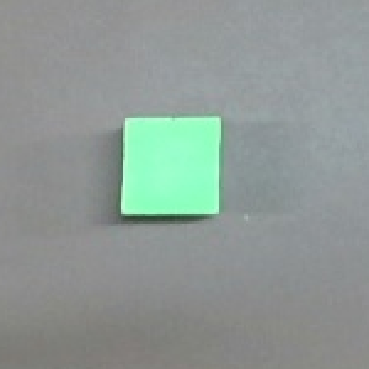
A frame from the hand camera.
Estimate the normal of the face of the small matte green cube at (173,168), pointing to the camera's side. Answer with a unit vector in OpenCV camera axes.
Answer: [-0.03, 0.00, -1.00]
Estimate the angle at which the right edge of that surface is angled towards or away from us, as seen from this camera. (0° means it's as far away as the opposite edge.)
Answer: towards us by 2°
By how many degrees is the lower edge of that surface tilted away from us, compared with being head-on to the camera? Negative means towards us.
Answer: -1
